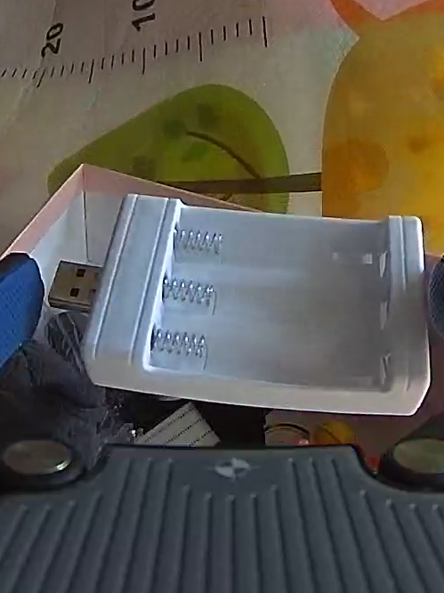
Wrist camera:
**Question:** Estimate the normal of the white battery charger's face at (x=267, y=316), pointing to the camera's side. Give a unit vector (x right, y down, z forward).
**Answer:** x=-0.02, y=-0.44, z=-0.90

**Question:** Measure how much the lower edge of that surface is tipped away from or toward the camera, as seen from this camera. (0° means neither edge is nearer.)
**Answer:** 24 degrees toward the camera

